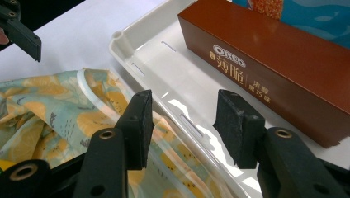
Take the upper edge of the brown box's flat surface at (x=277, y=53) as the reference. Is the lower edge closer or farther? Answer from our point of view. closer
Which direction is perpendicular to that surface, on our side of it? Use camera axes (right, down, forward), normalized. [-0.26, -0.50, -0.83]
